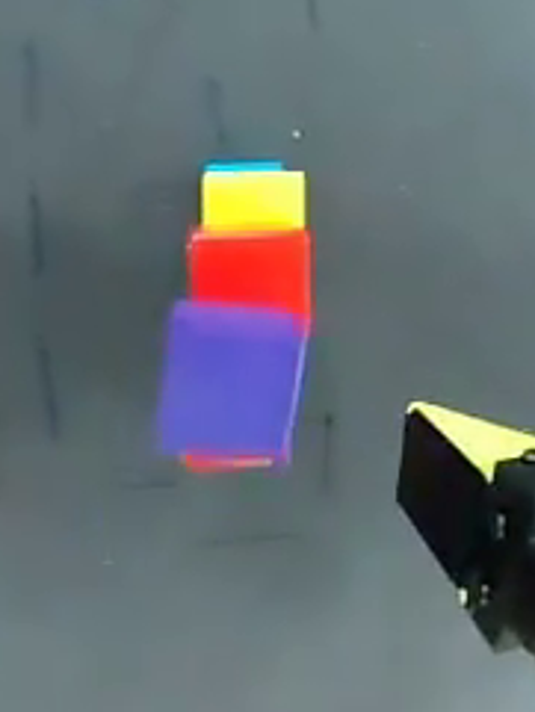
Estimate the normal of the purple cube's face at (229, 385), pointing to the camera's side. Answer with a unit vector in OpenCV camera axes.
(0.09, 0.23, -0.97)

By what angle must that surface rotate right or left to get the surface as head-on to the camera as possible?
turn it 2 deg left

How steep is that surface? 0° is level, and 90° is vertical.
4 deg

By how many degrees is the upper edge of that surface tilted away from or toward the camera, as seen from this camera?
16 deg toward

